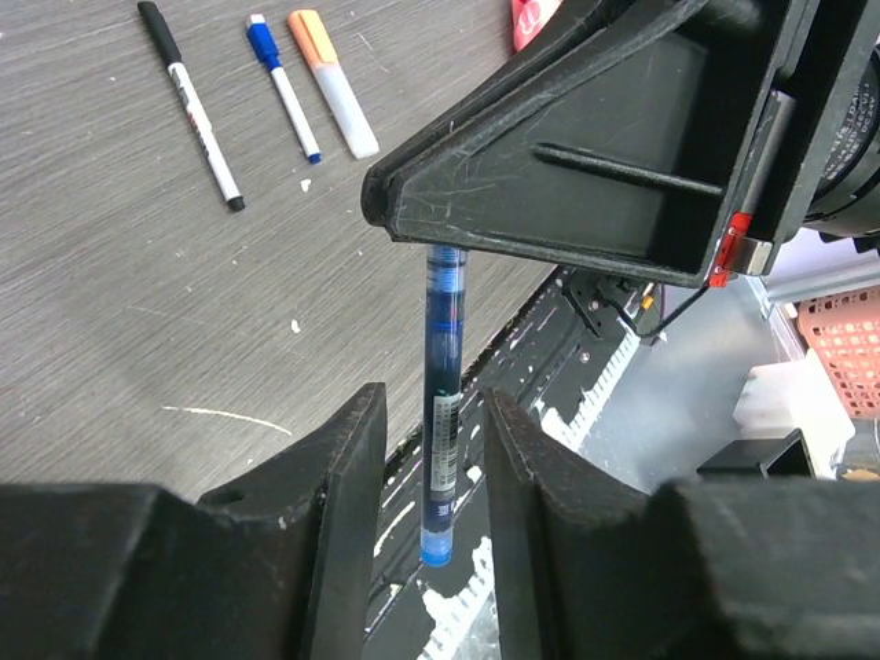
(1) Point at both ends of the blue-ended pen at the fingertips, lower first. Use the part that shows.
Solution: <436, 567> and <446, 246>
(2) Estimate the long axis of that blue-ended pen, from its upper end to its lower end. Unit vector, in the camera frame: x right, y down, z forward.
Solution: x=-0.03, y=0.93, z=0.36
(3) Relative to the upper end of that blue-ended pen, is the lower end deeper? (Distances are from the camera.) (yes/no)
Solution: Yes.
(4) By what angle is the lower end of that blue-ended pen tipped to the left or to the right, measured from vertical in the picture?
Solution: Left by 2 degrees.
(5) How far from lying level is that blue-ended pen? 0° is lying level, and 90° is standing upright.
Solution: 28 degrees.
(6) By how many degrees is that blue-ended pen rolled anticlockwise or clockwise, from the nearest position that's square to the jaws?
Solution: Clockwise by 1 degree.
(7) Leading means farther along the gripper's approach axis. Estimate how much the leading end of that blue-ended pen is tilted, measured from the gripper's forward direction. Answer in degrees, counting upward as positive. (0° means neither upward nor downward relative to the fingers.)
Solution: 61
